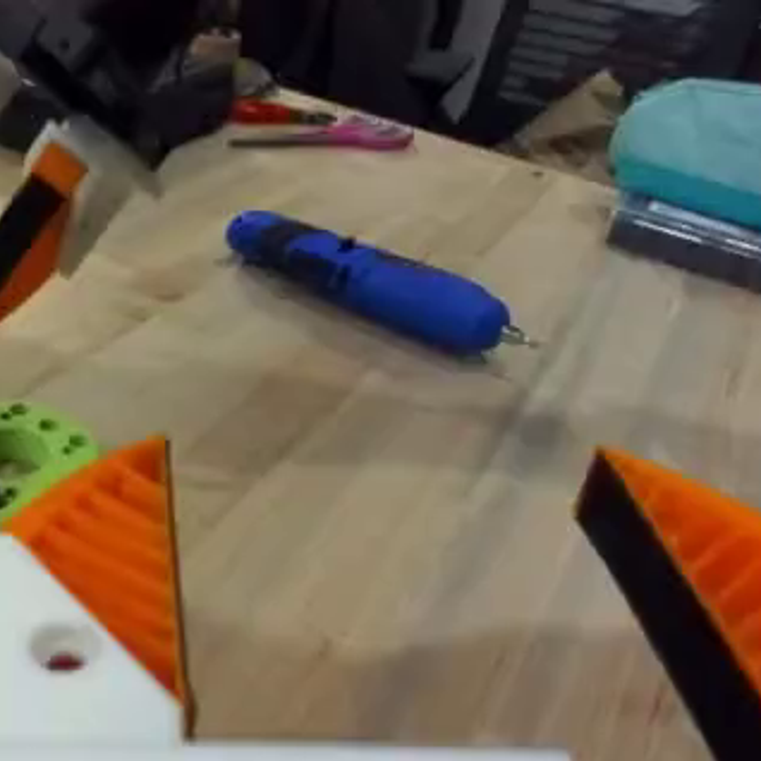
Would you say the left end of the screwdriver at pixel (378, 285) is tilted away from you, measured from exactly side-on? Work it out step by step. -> Ends: left (229, 226); right (536, 347)
Axis, right to left (right, down, forward): (-0.88, -0.41, 0.26)
Result: Yes
